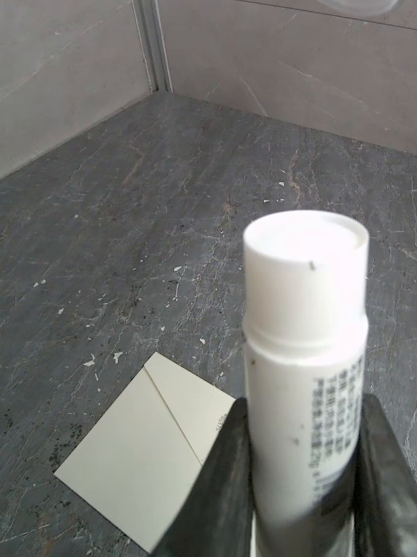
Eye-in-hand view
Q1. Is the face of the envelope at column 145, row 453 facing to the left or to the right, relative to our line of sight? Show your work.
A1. Normal (right, down, forward): [-0.14, -0.64, -0.76]
Result: To the left

